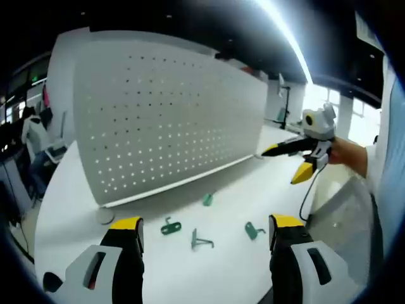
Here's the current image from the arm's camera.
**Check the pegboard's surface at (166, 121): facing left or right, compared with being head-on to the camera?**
right

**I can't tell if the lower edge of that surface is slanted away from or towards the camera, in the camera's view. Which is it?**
away

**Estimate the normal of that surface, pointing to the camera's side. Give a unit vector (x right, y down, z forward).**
(0.64, 0.34, -0.69)

